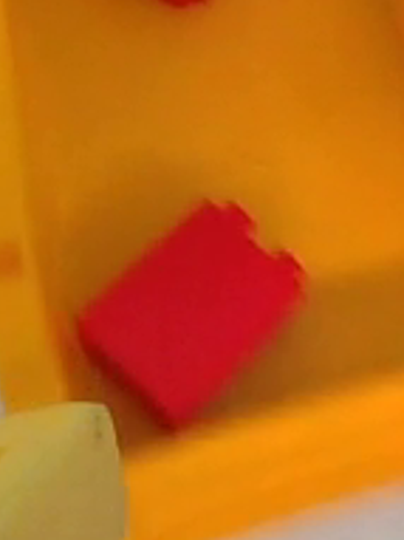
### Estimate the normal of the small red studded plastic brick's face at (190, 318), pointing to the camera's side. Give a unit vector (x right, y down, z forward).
x=0.06, y=-0.22, z=-0.97

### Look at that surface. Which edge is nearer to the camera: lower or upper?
the lower edge

